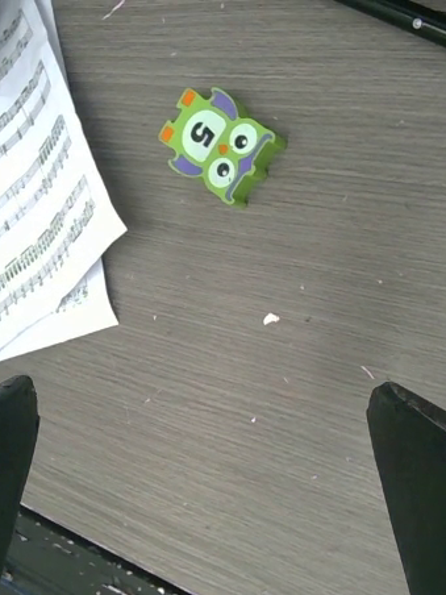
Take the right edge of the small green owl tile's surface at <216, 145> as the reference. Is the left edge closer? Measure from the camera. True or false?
False.

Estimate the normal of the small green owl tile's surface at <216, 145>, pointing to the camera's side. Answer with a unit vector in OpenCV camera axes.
[-0.44, 0.00, -0.90]

